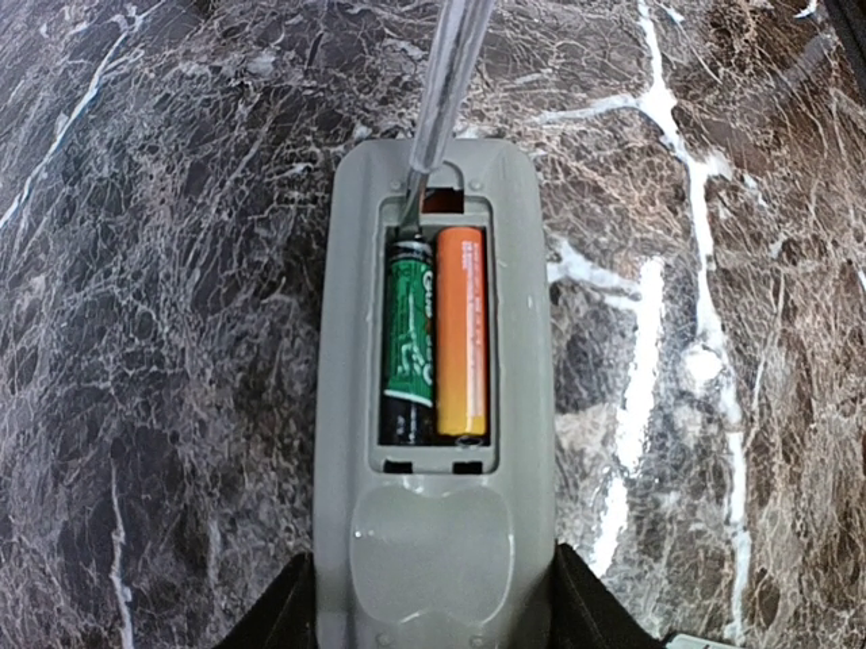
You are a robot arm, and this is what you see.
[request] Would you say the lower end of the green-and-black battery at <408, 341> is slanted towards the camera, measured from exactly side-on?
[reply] yes
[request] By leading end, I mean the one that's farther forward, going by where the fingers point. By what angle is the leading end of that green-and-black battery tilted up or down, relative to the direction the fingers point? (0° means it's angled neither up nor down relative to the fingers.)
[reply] up by 50°
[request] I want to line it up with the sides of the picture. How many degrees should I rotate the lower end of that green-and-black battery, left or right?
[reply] 0°
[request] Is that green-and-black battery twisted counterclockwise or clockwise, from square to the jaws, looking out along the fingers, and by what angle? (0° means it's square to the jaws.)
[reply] clockwise by 1°
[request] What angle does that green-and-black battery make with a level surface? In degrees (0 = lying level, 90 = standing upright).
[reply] 2°
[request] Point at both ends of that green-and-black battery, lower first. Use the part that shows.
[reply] <408, 445> and <409, 237>
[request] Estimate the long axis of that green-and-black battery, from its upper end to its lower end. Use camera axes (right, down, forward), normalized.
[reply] [0.01, 0.96, -0.27]
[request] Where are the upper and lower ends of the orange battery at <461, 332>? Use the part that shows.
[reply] <459, 227> and <462, 437>
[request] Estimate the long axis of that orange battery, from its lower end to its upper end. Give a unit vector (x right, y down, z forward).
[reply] [0.00, -0.96, 0.27]
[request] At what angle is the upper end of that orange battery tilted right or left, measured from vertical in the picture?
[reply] left by 1°
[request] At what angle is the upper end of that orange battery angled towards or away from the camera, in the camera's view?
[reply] away from the camera by 16°
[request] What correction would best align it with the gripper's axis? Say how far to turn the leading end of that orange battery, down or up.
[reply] turn it down by 50°
